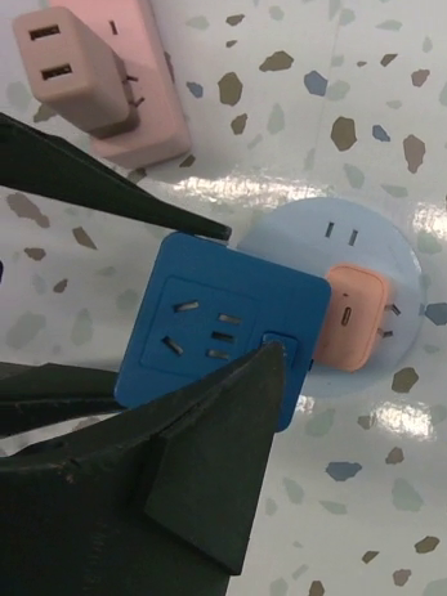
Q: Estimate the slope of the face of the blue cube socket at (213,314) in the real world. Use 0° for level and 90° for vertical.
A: 27 degrees
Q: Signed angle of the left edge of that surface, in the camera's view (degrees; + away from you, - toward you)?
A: 0
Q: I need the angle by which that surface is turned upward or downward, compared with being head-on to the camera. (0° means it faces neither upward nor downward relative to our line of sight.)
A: down by 7 degrees
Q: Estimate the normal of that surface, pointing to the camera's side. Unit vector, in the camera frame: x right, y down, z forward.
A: [0.02, 0.10, -1.00]
